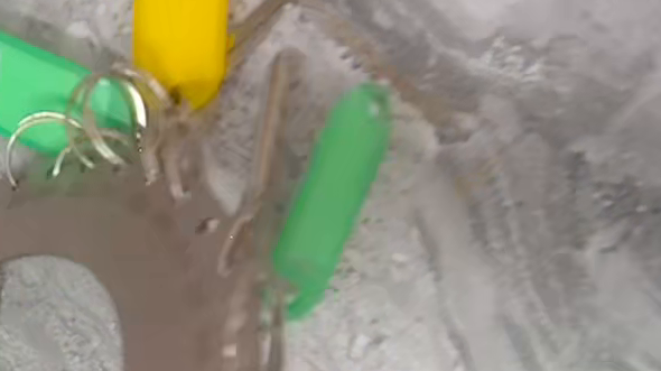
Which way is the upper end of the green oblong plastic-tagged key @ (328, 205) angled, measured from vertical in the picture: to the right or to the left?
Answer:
Right.
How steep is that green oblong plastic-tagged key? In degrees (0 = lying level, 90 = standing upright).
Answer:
14 degrees.
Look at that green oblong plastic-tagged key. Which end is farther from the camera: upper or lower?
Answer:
Upper.
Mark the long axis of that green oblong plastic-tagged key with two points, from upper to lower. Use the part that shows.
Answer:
(375, 84) and (285, 317)
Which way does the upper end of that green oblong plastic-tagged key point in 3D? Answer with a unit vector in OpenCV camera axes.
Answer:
(0.35, -0.91, 0.22)
